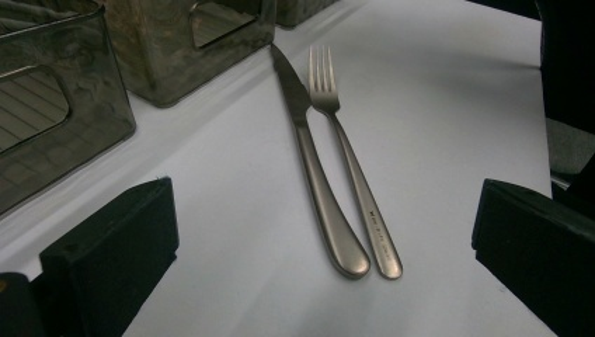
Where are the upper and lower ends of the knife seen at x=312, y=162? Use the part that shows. x=276, y=42 and x=348, y=281
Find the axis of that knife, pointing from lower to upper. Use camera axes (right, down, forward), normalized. x=-0.18, y=-0.74, z=0.65
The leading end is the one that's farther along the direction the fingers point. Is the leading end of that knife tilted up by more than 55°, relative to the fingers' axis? no
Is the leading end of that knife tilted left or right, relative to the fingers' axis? left
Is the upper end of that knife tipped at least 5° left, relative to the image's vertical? yes
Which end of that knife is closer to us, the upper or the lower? the lower end
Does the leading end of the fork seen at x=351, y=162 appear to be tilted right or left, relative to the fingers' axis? left
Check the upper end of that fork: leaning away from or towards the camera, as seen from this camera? away from the camera
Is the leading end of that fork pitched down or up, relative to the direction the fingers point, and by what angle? up by 32°
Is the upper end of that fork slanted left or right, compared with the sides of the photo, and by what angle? left by 21°
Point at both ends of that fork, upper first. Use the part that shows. x=308, y=49 and x=395, y=279
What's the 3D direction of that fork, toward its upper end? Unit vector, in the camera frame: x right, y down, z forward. x=-0.17, y=-0.75, z=0.64
